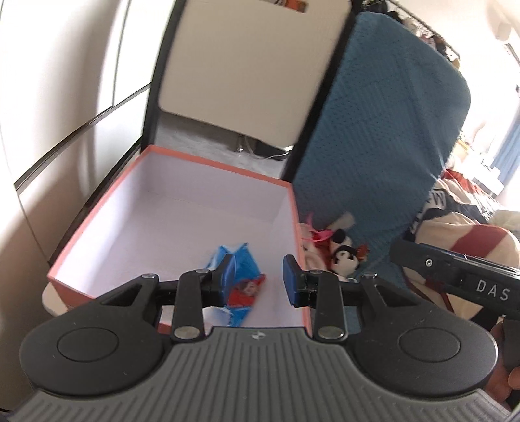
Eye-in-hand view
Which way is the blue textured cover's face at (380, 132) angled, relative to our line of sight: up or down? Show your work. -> Normal (right, down, forward): [0.02, 0.54, -0.84]
Result: Down
